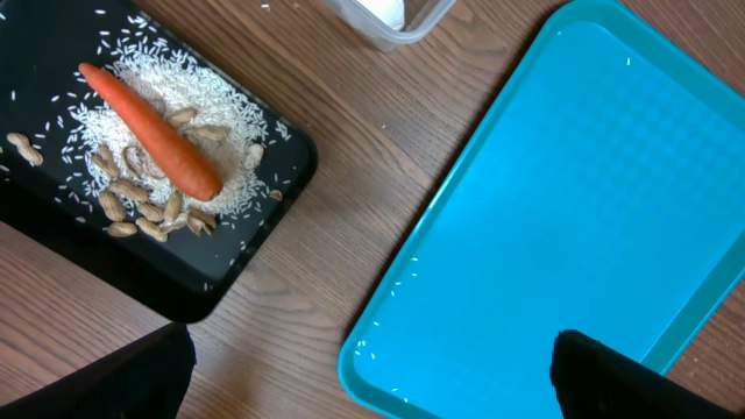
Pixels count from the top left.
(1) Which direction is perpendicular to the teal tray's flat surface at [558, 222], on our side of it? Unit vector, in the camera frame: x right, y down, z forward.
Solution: (0.08, 0.21, -0.98)
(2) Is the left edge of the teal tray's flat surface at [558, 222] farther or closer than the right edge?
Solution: Closer.
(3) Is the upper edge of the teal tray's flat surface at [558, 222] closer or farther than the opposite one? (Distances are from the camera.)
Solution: Closer.
